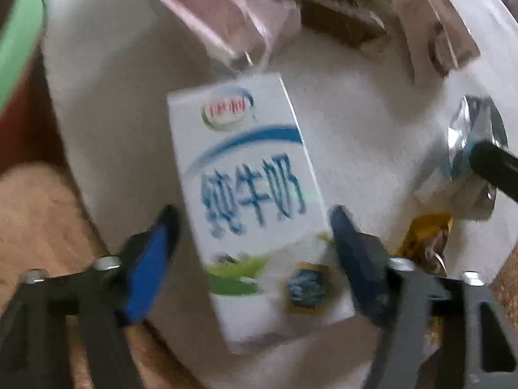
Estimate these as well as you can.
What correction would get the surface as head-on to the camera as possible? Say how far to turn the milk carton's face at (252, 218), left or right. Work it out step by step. Normal (right, down, forward): x=0.09, y=-0.05, z=-0.99
Result: turn it left by 4°
